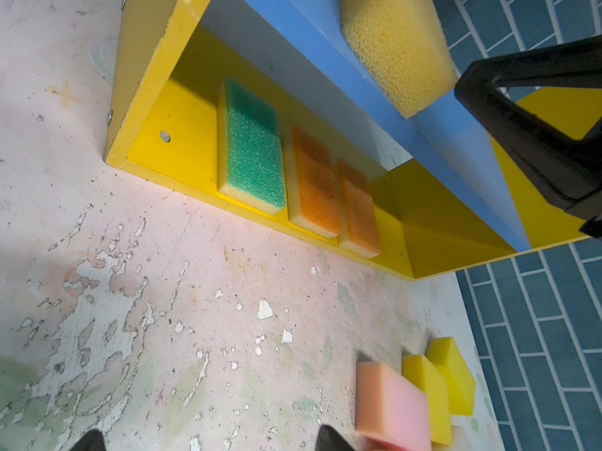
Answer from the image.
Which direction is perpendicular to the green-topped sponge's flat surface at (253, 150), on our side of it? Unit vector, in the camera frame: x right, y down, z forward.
[0.75, -0.37, -0.54]

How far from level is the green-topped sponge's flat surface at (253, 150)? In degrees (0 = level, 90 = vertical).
1 degree

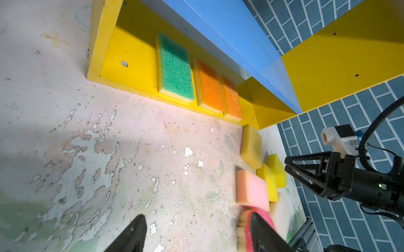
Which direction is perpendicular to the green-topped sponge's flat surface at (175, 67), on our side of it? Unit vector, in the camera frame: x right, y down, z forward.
[0.67, -0.35, -0.65]

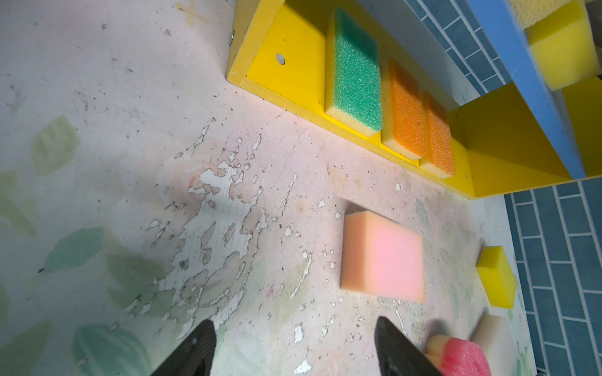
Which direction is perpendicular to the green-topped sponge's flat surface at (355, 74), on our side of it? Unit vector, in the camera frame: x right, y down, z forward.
[0.55, -0.23, -0.80]

